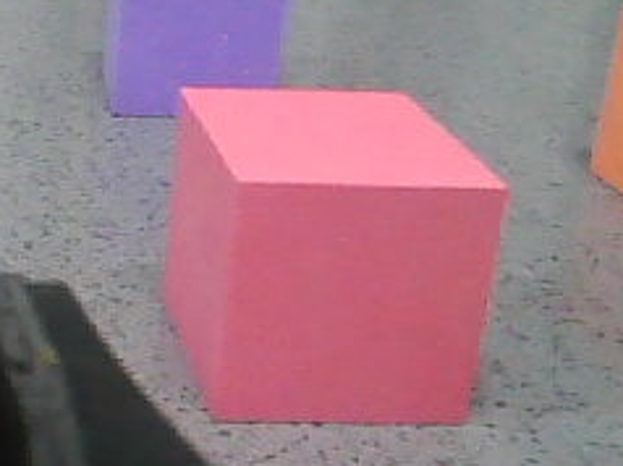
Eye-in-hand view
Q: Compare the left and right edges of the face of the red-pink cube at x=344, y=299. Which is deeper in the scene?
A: Right.
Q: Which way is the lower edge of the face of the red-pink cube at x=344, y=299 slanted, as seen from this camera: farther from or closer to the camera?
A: Farther.
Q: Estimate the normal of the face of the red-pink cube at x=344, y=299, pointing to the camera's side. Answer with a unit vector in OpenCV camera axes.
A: [0.26, 0.43, -0.86]
